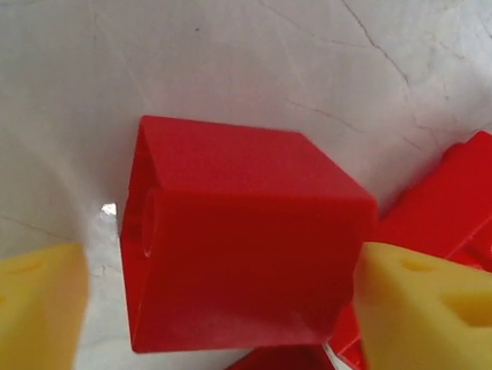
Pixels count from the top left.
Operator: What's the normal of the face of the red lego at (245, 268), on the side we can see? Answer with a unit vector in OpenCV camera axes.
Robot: x=0.27, y=0.47, z=-0.84
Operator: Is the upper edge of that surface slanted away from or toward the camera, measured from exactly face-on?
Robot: Toward.
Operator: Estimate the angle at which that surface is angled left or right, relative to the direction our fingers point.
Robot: Right by 12 degrees.
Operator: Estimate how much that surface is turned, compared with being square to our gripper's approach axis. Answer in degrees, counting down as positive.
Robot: -8
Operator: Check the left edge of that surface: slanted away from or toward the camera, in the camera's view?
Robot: Toward.
